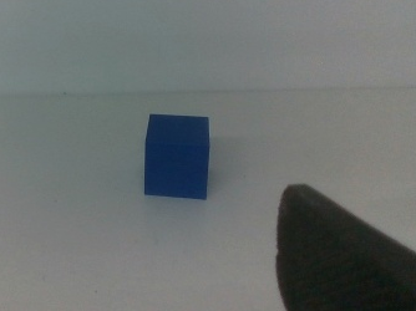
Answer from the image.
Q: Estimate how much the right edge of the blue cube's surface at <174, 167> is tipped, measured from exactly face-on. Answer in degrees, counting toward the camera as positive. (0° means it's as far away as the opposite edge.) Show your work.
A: Normal (right, down, forward): (-0.04, 0.50, -0.87)
Result: 6
